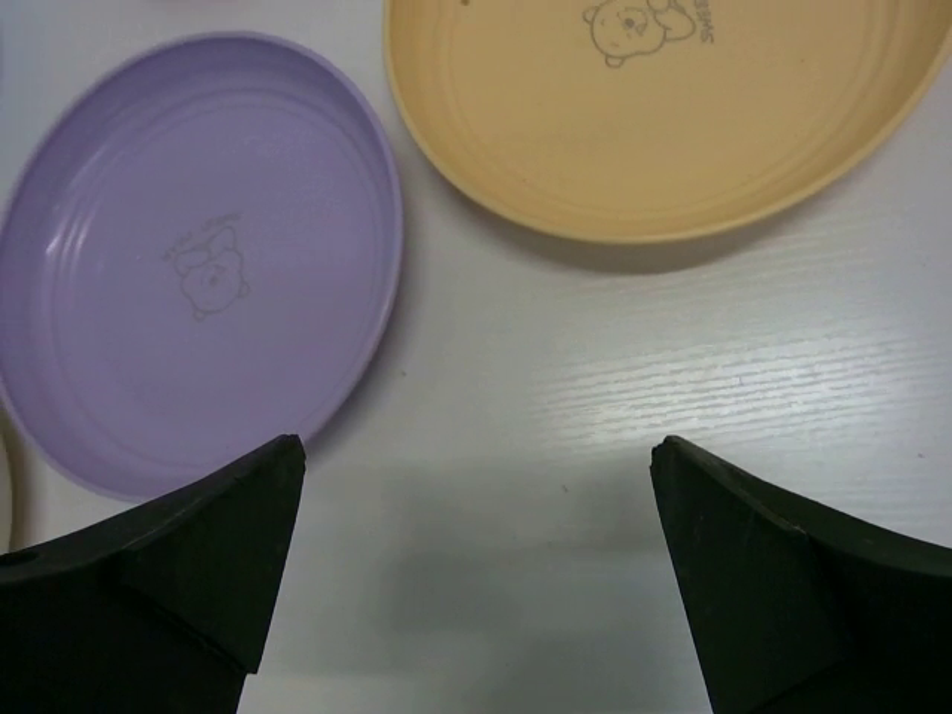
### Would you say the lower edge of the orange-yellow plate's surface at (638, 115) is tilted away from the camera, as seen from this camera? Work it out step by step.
Normal (right, down, forward): x=-0.26, y=-0.17, z=-0.95
Result: No.

